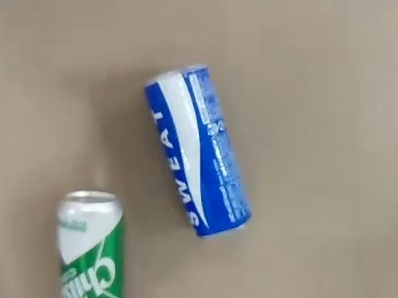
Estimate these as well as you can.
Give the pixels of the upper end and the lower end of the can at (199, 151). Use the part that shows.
(176, 70) and (224, 231)
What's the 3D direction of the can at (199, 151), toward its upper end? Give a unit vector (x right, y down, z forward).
x=-0.28, y=-0.94, z=-0.17
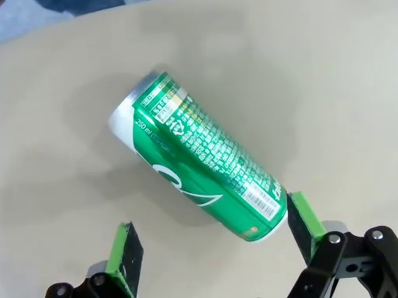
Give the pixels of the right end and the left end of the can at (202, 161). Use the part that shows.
(278, 227) and (128, 94)
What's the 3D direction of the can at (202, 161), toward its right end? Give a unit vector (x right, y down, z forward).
x=0.70, y=0.64, z=0.31
